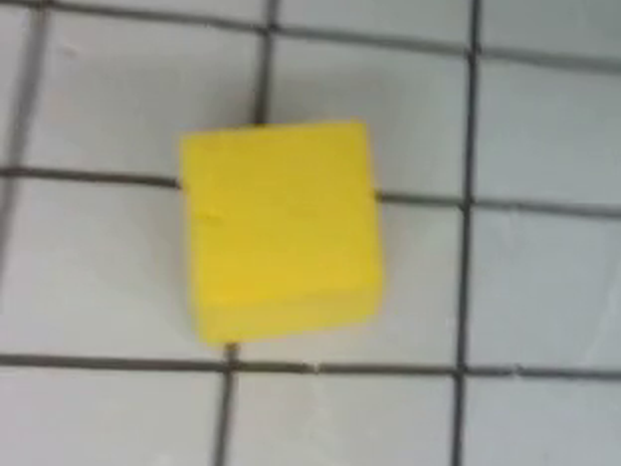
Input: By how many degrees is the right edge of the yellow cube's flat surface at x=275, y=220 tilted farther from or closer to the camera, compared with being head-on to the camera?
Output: closer by 3 degrees
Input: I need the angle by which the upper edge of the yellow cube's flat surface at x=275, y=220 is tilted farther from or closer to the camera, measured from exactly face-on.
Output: farther by 18 degrees
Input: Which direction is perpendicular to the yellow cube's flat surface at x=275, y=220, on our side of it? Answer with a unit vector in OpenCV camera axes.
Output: (-0.02, -0.30, -0.95)
